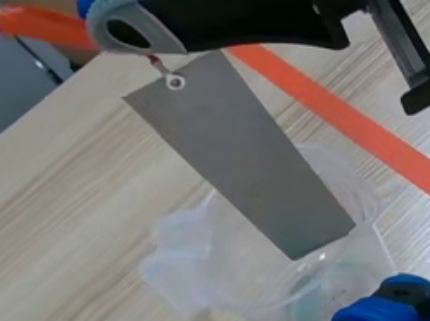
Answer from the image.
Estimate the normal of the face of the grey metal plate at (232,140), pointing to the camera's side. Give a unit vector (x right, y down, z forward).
(-0.02, 0.57, -0.82)

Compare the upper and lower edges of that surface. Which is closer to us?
upper

